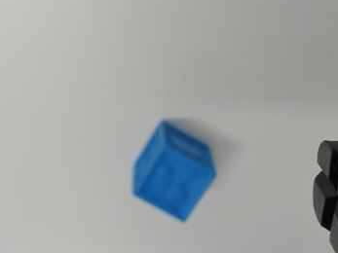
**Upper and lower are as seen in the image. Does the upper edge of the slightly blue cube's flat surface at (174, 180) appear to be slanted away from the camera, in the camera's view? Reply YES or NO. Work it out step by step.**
Normal (right, down, forward): x=0.01, y=0.46, z=-0.89
Result: NO

